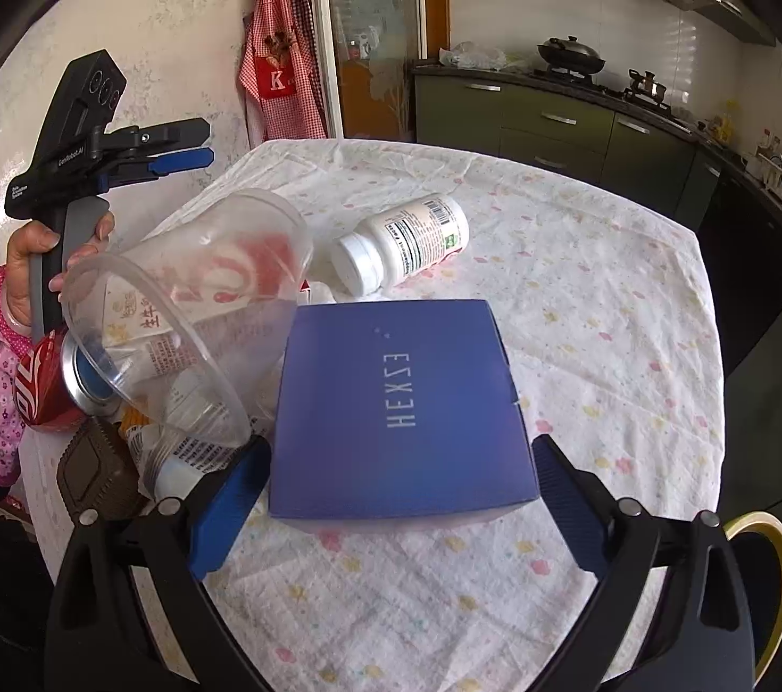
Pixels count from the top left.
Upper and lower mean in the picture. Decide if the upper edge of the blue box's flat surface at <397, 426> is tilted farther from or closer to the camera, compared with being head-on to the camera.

farther from the camera

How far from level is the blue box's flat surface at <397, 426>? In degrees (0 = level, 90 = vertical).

3 degrees

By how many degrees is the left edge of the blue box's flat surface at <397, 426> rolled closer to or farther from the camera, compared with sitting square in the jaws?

0 degrees

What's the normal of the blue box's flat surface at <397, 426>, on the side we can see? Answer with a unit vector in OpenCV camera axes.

(-0.02, -0.60, -0.80)

